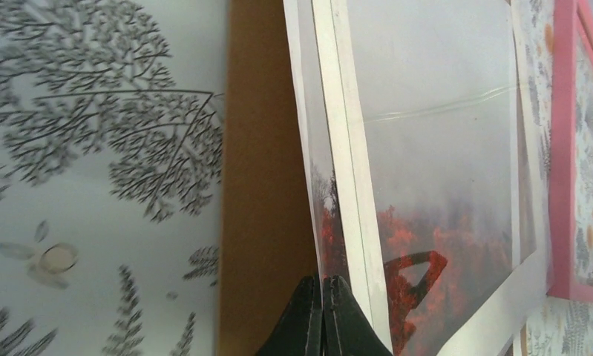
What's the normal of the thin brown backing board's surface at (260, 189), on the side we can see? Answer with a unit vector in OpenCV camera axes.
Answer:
[0.55, -0.05, -0.83]
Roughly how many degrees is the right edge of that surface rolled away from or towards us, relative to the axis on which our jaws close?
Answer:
away by 38 degrees
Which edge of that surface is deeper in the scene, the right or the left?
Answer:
right
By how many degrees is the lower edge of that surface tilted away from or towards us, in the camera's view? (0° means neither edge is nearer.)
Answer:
towards by 1 degree
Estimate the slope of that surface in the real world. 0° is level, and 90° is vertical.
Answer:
3 degrees
